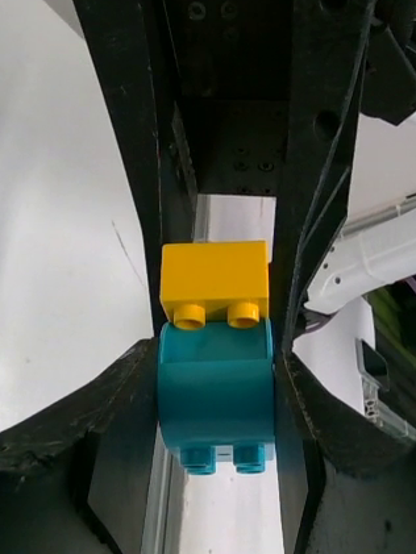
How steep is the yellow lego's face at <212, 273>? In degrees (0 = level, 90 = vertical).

55°

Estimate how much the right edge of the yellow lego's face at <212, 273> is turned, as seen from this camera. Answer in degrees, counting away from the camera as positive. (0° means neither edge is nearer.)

-4

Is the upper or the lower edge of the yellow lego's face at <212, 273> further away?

upper

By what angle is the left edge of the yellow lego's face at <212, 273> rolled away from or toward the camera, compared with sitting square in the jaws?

away by 1°

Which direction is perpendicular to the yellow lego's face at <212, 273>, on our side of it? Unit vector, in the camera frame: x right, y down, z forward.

x=-0.07, y=-0.47, z=-0.88

